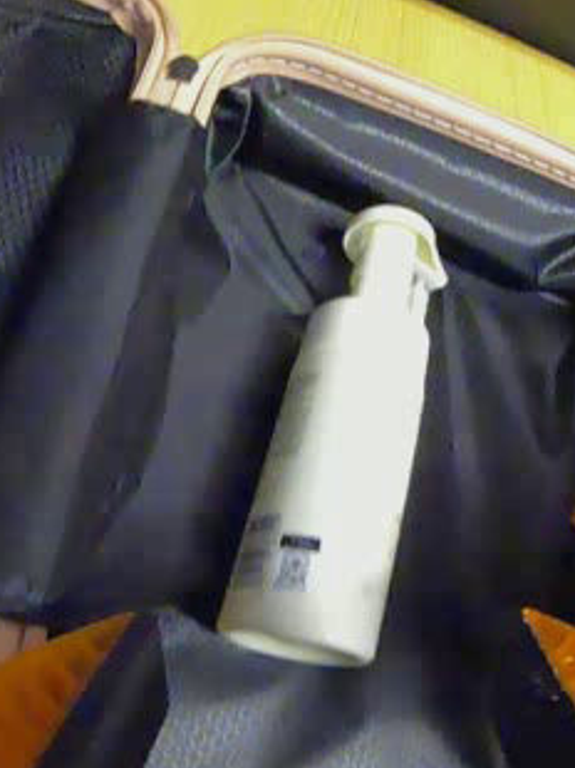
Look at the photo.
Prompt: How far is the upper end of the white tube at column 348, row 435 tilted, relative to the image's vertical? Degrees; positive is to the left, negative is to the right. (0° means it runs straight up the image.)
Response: -15

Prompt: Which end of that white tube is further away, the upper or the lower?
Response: the upper end

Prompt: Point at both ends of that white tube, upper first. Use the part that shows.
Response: column 408, row 210 and column 285, row 658

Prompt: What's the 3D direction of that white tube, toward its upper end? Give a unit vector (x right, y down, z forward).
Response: (0.25, -0.83, 0.49)

